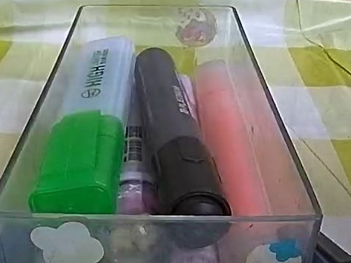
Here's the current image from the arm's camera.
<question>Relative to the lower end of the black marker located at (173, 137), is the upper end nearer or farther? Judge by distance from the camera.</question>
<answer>farther</answer>
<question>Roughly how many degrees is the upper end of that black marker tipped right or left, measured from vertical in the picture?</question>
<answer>left by 16°</answer>
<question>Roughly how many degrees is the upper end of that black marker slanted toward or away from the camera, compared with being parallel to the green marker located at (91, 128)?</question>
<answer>away from the camera by 2°</answer>
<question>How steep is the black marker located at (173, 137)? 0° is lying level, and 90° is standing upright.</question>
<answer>2°</answer>
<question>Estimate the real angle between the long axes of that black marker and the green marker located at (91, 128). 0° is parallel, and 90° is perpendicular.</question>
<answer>8°</answer>
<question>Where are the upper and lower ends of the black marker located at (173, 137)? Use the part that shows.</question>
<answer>(148, 49) and (198, 225)</answer>
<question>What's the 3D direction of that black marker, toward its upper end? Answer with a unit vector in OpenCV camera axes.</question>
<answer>[-0.14, -0.46, 0.88]</answer>
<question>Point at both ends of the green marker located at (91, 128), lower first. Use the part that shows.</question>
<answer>(69, 222) and (114, 33)</answer>
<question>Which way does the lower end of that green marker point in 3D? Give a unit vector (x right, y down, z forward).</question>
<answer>[0.01, 0.51, -0.86]</answer>
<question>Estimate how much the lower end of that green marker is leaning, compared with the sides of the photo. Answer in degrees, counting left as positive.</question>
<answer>13</answer>
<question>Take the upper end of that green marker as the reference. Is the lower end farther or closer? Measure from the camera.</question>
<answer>closer</answer>
